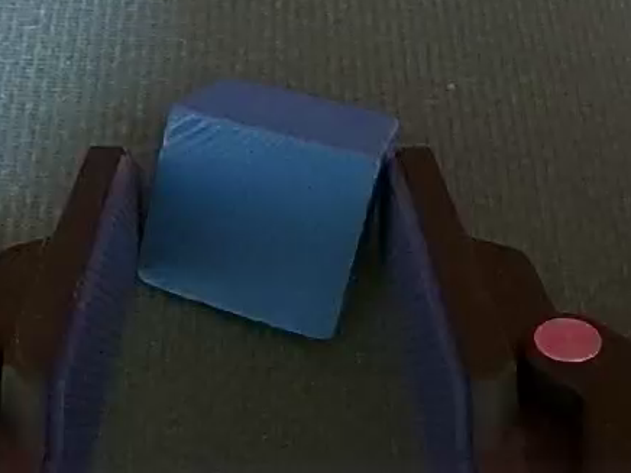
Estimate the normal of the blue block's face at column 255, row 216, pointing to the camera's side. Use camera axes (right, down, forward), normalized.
(-0.16, 0.29, -0.94)
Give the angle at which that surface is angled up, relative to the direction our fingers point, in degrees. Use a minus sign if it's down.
17
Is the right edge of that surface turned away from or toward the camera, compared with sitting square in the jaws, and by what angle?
toward the camera by 13 deg
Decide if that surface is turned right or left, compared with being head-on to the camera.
left
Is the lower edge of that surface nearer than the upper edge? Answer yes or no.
no
